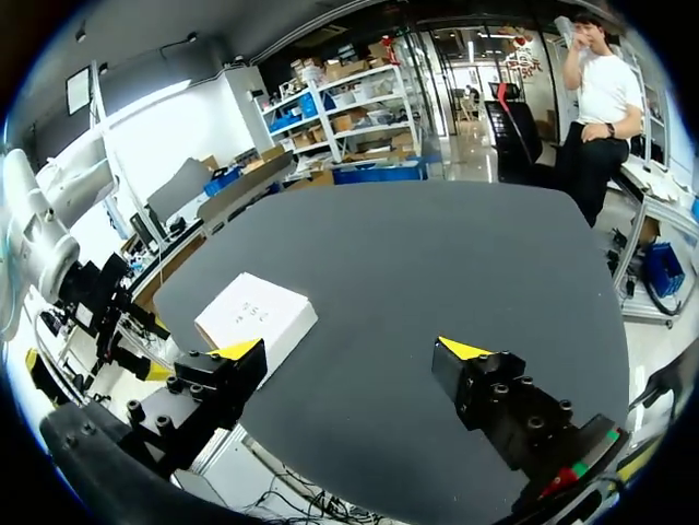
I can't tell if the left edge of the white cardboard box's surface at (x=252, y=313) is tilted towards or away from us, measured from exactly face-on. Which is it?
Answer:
Away from us.
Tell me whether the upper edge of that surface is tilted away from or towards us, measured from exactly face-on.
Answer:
Away from us.
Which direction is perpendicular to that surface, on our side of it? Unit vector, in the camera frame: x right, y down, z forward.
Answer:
[-0.27, -0.75, -0.61]
